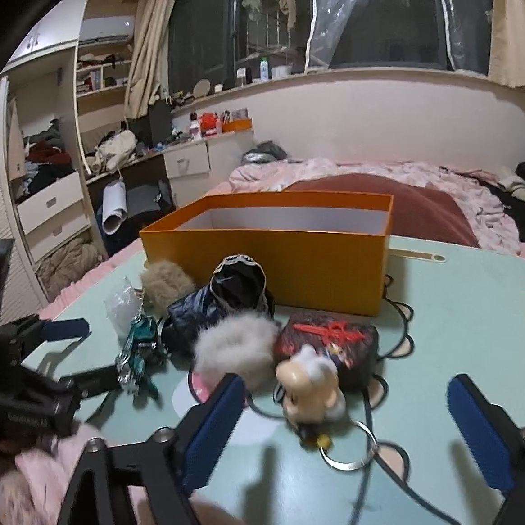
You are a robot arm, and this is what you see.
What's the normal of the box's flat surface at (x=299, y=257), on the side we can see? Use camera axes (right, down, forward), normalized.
[-0.42, 0.48, -0.77]

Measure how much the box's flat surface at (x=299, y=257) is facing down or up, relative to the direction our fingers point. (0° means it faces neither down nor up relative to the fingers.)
down by 22 degrees

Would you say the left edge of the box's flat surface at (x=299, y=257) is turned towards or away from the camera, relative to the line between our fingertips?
away from the camera

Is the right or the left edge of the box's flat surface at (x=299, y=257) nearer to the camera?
the right edge

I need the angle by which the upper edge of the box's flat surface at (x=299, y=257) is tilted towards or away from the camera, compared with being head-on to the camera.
towards the camera by 29 degrees

